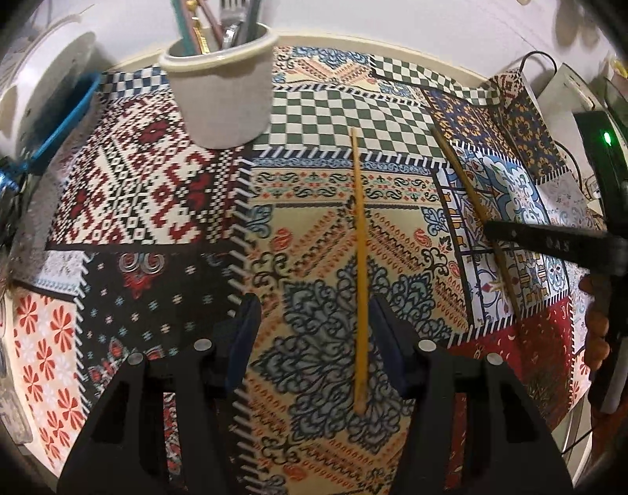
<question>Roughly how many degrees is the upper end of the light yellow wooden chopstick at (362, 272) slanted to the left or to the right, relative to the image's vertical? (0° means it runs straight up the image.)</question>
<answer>To the left by 1 degree.</answer>
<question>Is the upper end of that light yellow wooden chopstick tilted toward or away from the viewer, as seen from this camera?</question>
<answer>Away from the viewer.</answer>
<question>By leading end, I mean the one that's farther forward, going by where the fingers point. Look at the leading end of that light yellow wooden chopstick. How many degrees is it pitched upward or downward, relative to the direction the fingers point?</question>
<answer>Upward by 52 degrees.</answer>
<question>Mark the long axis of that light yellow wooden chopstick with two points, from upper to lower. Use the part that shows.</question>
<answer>(353, 128) and (358, 415)</answer>
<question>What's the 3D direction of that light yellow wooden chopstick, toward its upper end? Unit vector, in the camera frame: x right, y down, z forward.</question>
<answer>(0.04, -0.94, 0.35)</answer>
